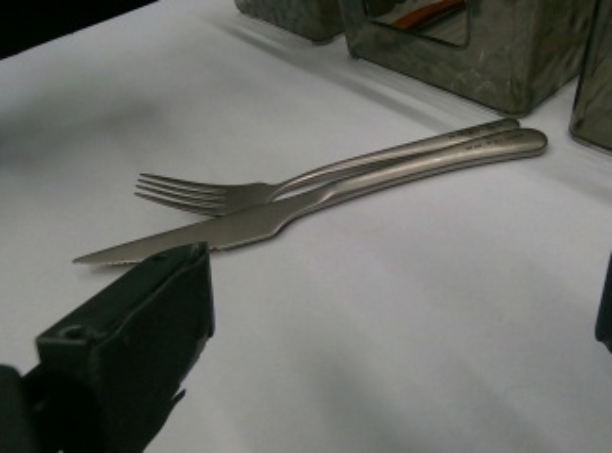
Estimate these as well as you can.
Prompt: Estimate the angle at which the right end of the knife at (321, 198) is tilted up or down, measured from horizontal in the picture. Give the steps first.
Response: Ends: right (544, 130); left (78, 272)
Result: 17 degrees up

